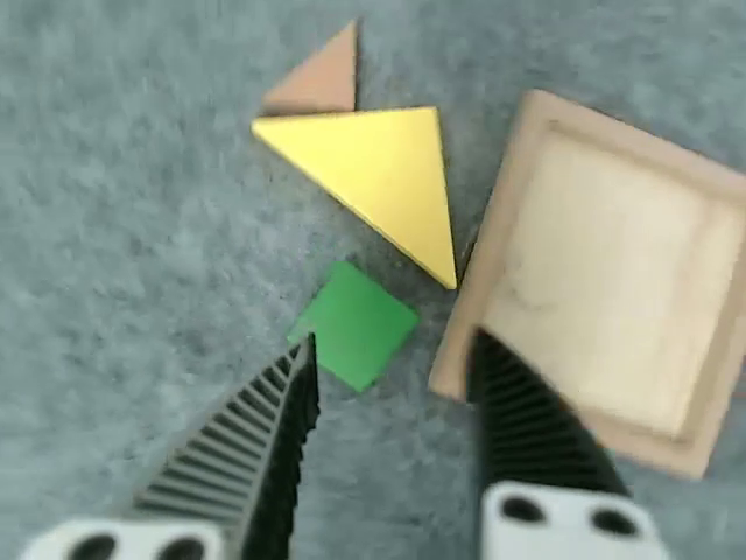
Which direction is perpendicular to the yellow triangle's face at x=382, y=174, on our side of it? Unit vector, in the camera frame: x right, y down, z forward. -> (0.06, -0.02, -1.00)
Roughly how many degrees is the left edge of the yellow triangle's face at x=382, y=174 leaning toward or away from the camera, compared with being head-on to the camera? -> toward by 4°
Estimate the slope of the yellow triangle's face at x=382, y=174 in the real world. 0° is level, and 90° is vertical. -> 2°
